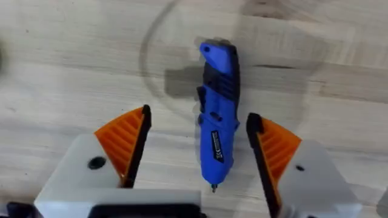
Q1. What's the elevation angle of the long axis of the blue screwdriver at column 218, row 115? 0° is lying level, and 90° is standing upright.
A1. 3°

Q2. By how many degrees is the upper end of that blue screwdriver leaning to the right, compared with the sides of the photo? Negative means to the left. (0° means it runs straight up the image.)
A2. 3

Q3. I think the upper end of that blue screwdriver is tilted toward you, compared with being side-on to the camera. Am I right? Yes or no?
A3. Yes

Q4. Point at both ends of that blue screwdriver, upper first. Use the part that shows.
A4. column 222, row 41 and column 213, row 192

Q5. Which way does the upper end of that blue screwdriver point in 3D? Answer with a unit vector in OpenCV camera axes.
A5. x=0.02, y=-0.94, z=-0.34

